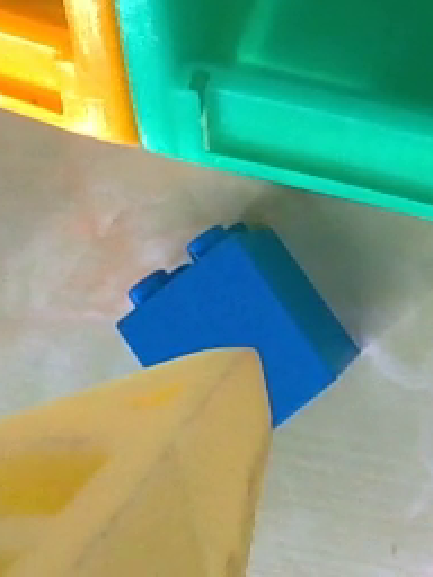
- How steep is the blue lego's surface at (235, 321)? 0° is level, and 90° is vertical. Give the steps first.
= Normal (right, down, forward): [-0.32, 0.10, -0.94]
Up: [-0.31, 0.12, -0.94]
Result: 1 deg
